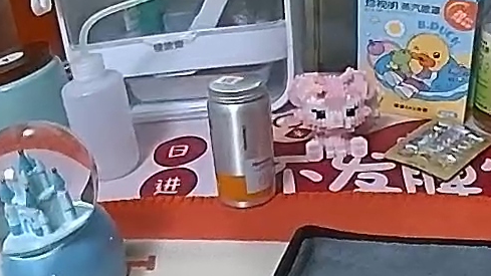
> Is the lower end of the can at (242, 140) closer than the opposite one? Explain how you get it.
Ends: lower (248, 206); upper (237, 73)
Axis, upper to lower (right, down, forward): [0.08, 0.93, 0.36]
Result: no
